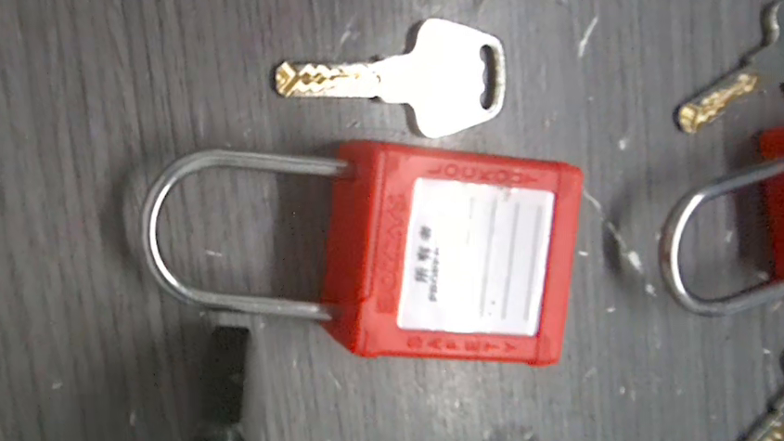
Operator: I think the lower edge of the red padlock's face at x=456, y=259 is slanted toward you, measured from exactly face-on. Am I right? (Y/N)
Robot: N
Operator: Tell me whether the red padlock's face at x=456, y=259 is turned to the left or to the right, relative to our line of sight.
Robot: to the right
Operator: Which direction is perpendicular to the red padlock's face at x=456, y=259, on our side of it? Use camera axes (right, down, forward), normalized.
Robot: x=0.44, y=0.12, z=-0.89
